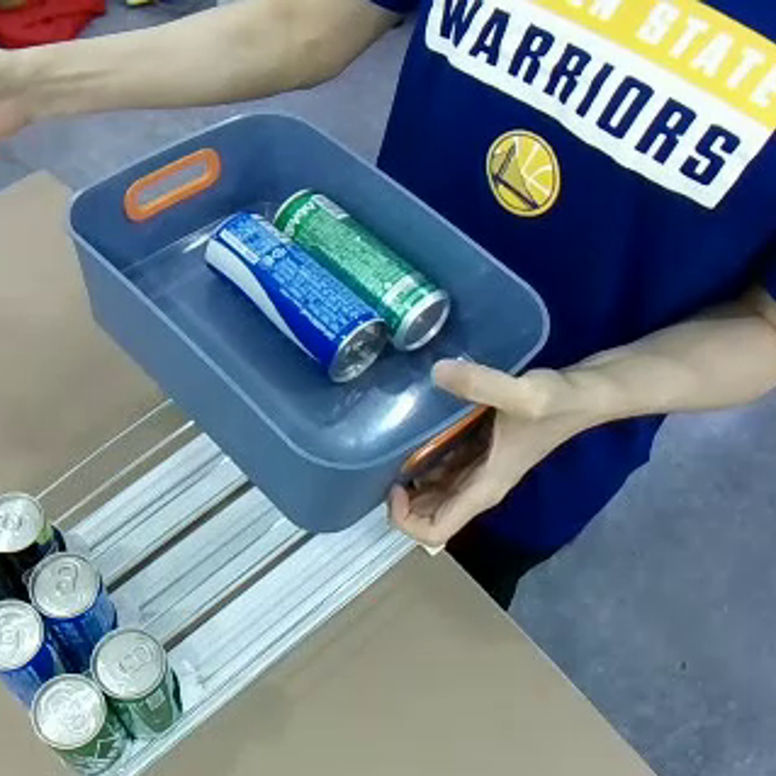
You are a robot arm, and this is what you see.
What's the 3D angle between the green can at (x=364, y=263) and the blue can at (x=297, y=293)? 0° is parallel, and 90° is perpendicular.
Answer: 4°
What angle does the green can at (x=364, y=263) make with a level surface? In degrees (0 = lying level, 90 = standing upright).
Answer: 2°
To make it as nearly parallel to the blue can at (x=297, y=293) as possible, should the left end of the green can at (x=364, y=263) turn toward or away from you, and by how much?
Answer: turn it away from me by 1°
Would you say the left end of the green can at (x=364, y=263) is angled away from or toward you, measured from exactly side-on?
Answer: away
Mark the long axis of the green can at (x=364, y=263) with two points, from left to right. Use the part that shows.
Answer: (x=288, y=197) and (x=439, y=331)
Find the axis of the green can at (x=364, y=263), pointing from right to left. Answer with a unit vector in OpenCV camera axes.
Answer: x=-0.67, y=-0.66, z=0.32
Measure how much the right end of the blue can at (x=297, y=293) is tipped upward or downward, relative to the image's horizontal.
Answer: down by 38°
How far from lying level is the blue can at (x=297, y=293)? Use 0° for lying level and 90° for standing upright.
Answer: 1°
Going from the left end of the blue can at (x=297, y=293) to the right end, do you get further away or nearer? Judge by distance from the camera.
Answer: nearer
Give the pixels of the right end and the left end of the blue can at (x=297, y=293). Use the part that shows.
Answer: (x=376, y=358) and (x=216, y=231)
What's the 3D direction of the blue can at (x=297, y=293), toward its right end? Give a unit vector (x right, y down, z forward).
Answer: x=0.71, y=0.61, z=-0.34
